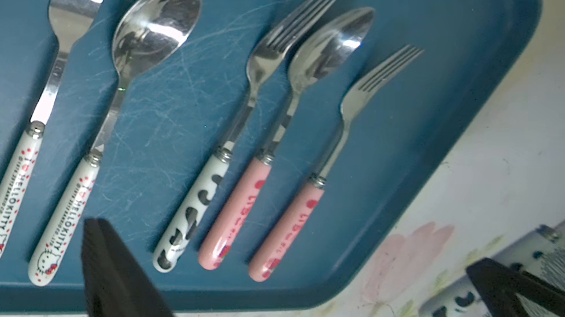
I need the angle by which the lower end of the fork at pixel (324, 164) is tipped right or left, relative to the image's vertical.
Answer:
30° left
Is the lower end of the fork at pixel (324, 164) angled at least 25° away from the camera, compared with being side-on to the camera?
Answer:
No
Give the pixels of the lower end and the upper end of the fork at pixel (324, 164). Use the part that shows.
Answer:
(257, 283) and (395, 39)
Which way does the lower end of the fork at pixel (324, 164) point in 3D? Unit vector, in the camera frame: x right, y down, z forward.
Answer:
x=-0.46, y=0.85, z=0.25
